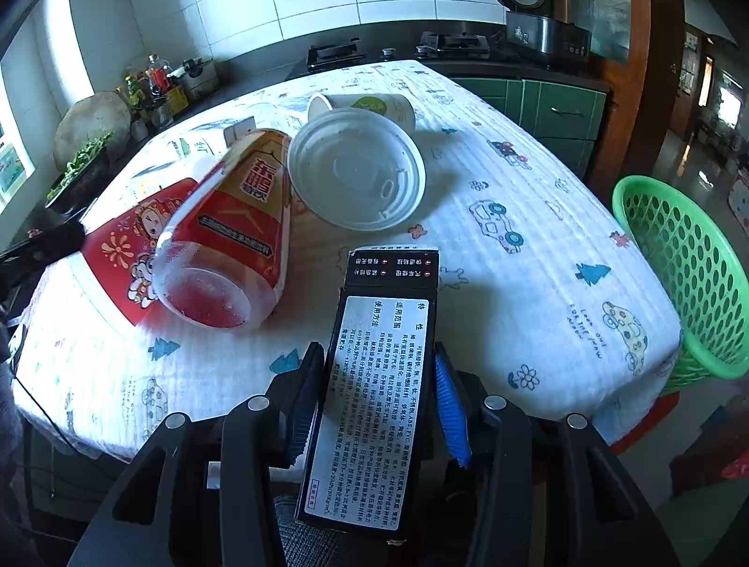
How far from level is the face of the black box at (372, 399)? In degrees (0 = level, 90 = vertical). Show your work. Normal (right, down, forward): [-0.16, -0.53, -0.83]
Up: [-0.13, -0.59, -0.79]
Result: 5 degrees
